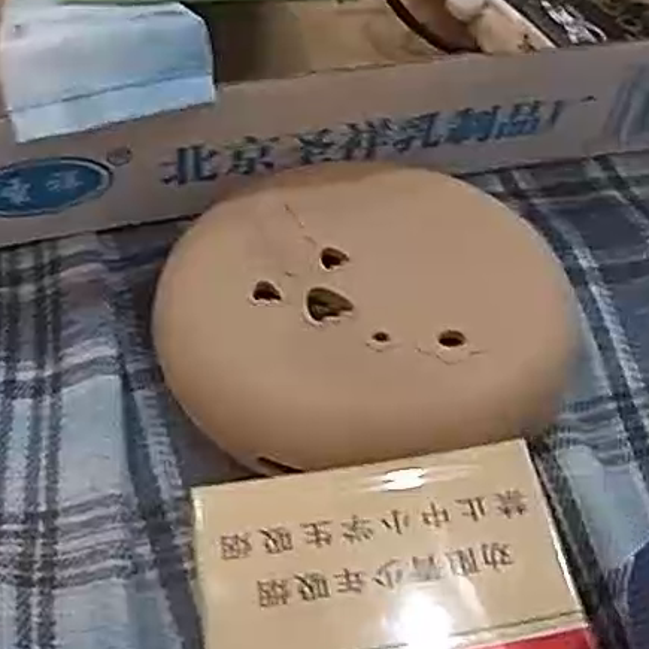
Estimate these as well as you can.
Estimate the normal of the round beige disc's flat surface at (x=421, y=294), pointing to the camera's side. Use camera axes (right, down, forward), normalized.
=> (0.06, -0.70, -0.72)
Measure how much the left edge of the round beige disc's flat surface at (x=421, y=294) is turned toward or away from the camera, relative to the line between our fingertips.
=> toward the camera by 1 deg
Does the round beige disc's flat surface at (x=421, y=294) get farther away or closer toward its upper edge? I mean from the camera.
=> farther away
